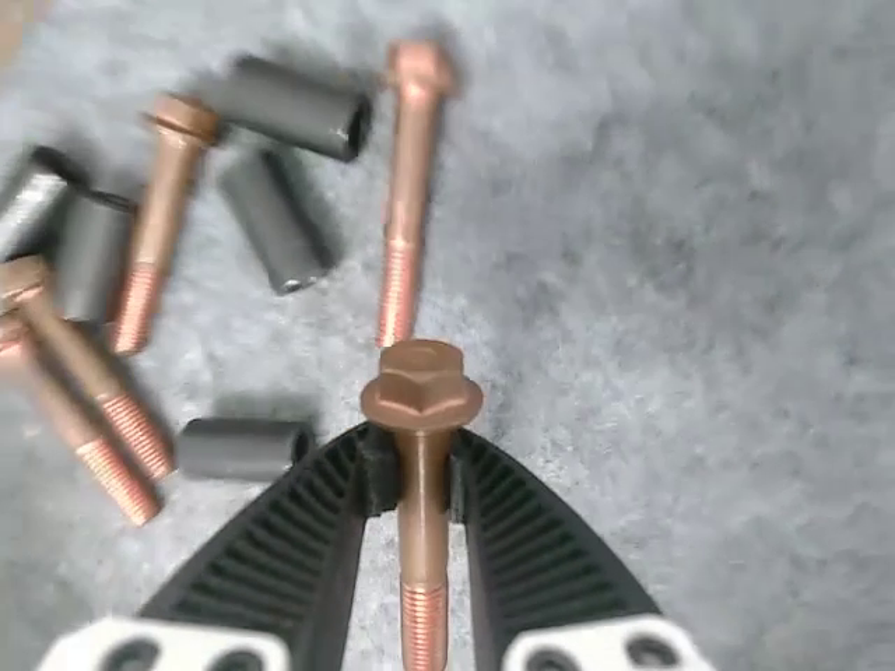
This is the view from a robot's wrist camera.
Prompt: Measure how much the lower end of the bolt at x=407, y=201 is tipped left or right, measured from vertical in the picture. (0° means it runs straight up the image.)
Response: 6 deg left

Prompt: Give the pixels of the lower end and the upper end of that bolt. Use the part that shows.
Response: x=392, y=347 and x=424, y=41

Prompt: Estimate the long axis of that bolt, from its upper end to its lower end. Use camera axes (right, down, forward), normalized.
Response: [-0.12, 0.95, 0.28]

